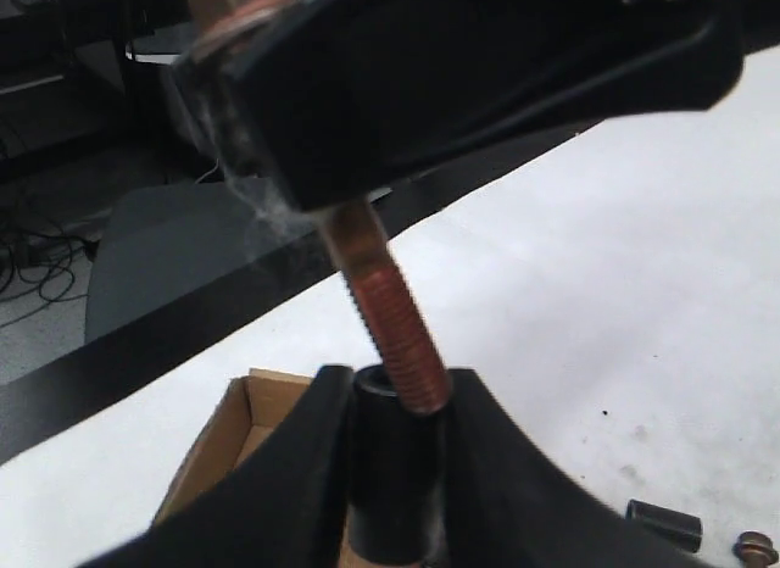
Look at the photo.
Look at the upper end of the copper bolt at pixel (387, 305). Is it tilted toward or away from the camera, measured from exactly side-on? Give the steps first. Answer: Ends: upper (343, 203); lower (433, 412)
Axis, lower to upper (right, down, forward): [-0.36, -0.85, -0.39]
Result: toward the camera
